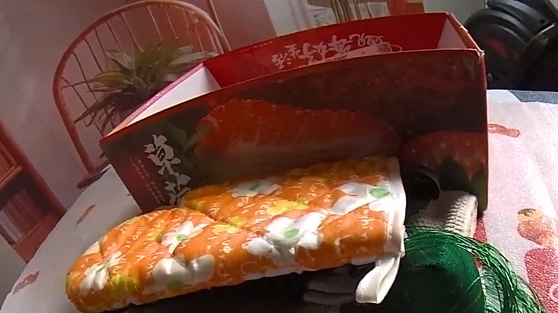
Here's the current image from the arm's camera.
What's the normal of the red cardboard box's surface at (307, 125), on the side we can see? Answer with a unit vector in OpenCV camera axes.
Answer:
[-0.27, 0.50, -0.82]
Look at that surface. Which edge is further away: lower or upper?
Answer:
The lower edge.
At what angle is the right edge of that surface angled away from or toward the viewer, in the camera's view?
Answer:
14 degrees toward the viewer.
